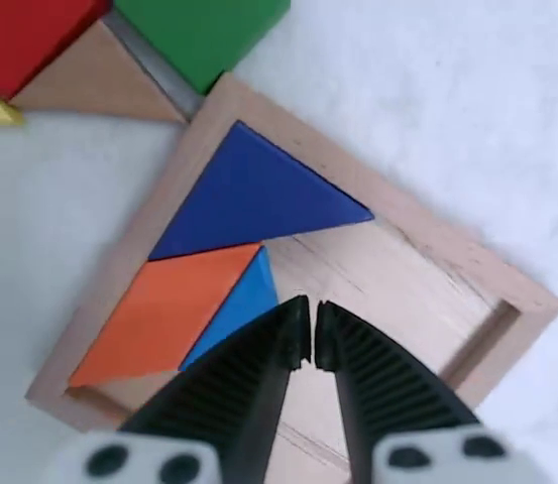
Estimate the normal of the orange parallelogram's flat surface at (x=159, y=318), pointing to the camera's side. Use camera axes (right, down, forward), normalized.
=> x=-0.08, y=0.29, z=-0.95
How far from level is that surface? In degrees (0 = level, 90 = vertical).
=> 1 degree
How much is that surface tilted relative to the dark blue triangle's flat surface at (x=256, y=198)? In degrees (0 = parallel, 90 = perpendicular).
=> 1 degree
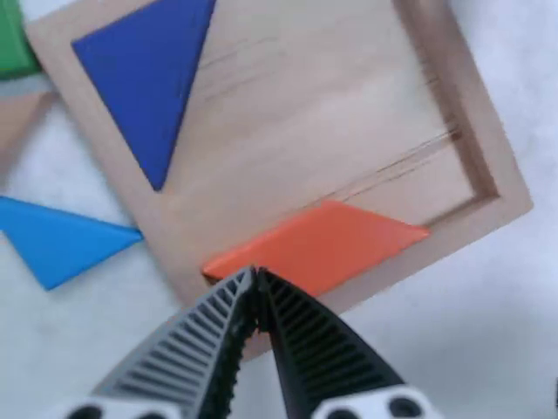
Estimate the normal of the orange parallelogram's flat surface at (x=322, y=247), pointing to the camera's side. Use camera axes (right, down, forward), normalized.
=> x=0.05, y=0.09, z=-1.00
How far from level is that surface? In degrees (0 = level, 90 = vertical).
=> 3 degrees
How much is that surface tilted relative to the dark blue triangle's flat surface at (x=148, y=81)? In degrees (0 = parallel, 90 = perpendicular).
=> 2 degrees
